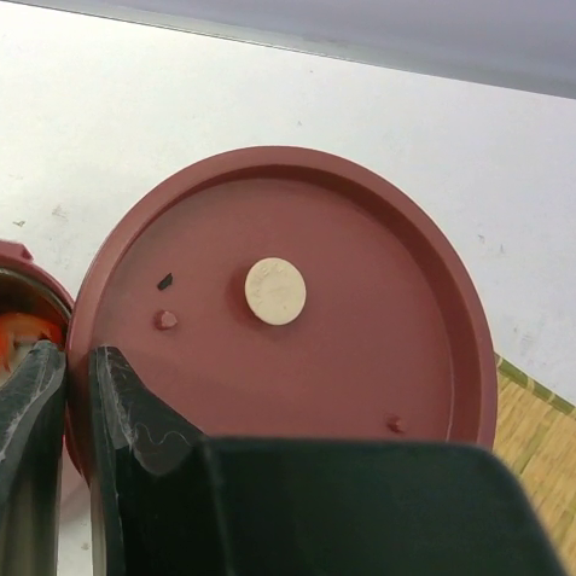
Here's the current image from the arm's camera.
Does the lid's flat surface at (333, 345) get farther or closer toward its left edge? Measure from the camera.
closer
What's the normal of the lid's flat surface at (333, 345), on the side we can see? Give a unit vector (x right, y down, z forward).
x=0.45, y=-0.10, z=-0.89
